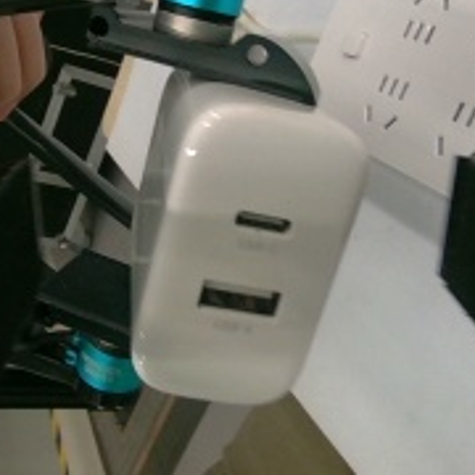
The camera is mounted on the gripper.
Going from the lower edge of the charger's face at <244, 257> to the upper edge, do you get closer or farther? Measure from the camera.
Closer.
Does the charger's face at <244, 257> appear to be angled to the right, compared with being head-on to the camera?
Yep.
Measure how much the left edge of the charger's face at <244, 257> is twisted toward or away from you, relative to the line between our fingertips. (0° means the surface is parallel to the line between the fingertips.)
Toward by 3 degrees.
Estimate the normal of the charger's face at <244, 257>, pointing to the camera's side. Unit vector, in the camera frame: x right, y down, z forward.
x=0.14, y=0.43, z=-0.89
